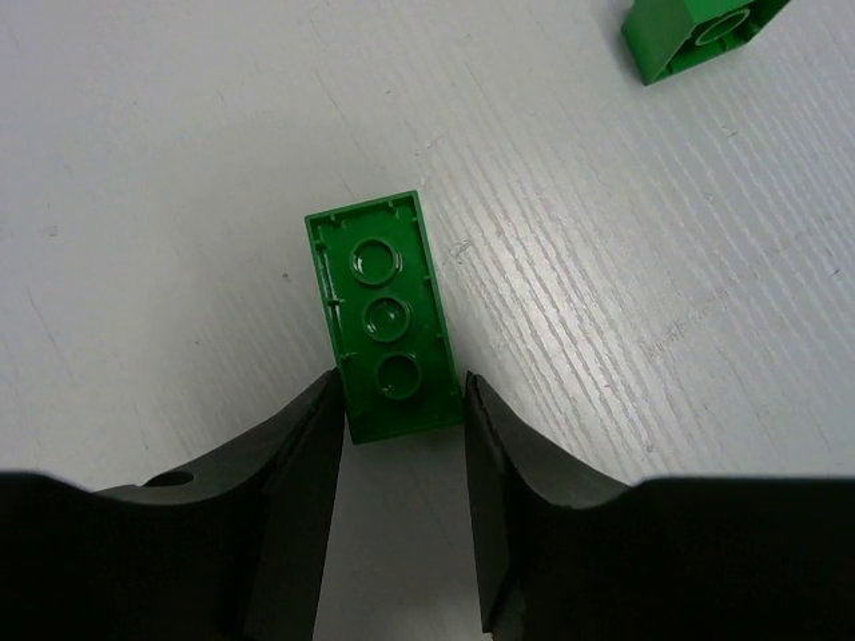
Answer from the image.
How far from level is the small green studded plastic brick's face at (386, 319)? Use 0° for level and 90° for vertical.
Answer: 2 deg.
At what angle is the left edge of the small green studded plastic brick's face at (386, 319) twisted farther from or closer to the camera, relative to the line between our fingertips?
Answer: 1 deg farther.
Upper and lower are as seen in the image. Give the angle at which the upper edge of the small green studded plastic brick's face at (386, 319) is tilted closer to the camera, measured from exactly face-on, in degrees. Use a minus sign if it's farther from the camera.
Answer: -1
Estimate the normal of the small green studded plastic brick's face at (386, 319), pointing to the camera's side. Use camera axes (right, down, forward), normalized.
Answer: x=-0.01, y=-0.02, z=-1.00
